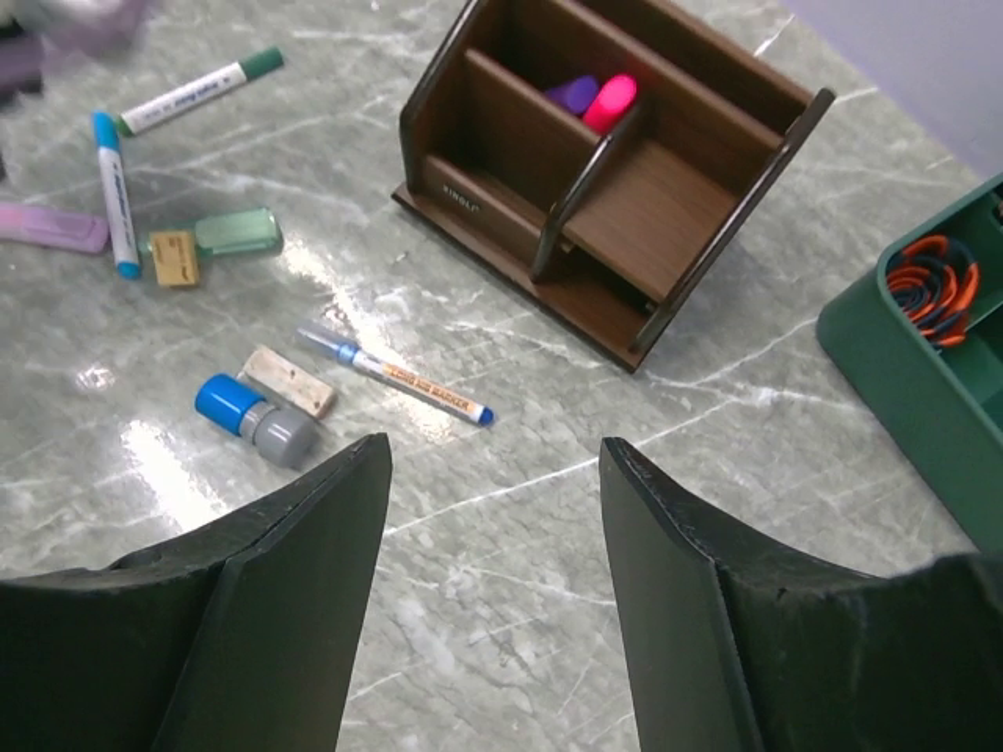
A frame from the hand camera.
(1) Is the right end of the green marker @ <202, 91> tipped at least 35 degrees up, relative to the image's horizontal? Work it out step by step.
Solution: Ends: right <281, 54>; left <118, 129>
Result: no
